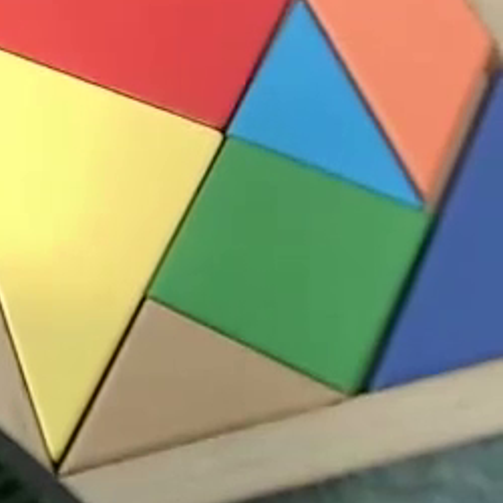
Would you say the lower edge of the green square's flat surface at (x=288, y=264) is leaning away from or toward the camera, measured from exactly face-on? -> toward
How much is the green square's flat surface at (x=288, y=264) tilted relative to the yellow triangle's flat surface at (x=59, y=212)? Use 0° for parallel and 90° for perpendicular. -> 1 deg
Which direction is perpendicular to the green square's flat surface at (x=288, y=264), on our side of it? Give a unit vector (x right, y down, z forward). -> x=0.16, y=-0.35, z=-0.92
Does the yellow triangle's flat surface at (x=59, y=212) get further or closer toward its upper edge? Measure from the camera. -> further
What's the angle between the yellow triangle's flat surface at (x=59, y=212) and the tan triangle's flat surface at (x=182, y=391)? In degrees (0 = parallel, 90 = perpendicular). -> 1 deg
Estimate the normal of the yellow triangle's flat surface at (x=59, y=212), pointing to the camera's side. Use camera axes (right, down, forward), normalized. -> x=0.15, y=-0.34, z=-0.93
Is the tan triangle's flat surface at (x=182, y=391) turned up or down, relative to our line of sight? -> up
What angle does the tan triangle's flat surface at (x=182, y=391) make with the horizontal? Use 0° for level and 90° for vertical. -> 2 deg
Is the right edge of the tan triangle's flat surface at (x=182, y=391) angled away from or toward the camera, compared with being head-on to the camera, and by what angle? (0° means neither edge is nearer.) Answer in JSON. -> {"direction": "away", "degrees": 6}
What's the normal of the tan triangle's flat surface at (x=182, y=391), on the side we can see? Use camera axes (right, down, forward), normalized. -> x=0.16, y=-0.33, z=-0.93
